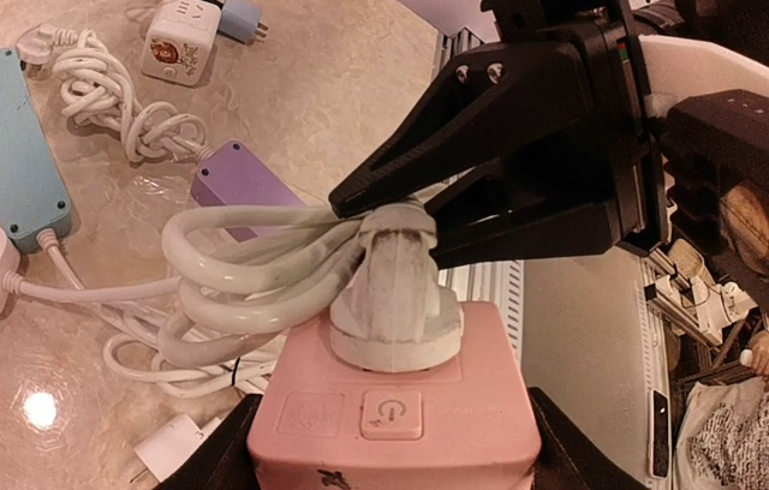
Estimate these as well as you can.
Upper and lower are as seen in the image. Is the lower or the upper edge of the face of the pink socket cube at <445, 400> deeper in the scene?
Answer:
the upper edge
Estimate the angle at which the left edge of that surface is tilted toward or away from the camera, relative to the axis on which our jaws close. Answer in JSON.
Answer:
{"direction": "toward", "degrees": 1}
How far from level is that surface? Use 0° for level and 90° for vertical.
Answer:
46 degrees
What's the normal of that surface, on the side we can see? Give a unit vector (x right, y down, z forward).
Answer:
(-0.02, -0.86, -0.51)
